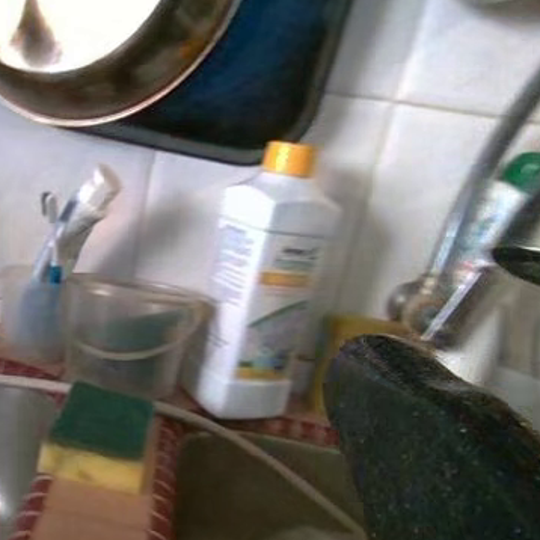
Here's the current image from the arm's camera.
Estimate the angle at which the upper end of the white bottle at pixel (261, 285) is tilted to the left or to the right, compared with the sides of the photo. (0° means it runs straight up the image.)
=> 13 degrees to the right
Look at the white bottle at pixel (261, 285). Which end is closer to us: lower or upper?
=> the upper end
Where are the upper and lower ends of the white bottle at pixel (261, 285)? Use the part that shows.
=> (293, 143) and (230, 420)
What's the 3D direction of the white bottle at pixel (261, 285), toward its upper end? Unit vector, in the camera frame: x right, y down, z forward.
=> [0.20, -0.97, -0.13]
